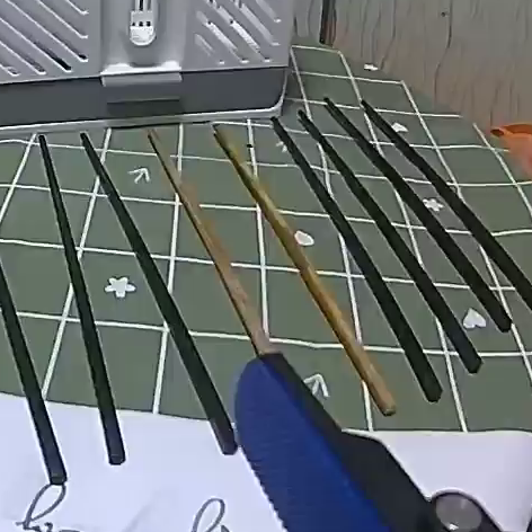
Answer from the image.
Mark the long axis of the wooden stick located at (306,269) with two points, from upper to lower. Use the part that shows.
(213,127) and (390,416)
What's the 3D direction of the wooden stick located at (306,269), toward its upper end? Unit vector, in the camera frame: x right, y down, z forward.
[-0.39, -0.65, 0.65]
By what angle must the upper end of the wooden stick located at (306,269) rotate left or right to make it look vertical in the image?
turn it 31 degrees right
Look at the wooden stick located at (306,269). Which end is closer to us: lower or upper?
the lower end
